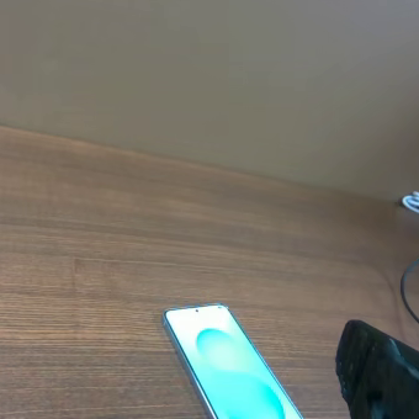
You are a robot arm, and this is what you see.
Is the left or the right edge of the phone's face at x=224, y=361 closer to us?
The left edge.
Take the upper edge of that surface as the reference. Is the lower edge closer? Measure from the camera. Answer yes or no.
Yes.
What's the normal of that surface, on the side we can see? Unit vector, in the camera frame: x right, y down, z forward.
(0.34, -0.81, -0.48)
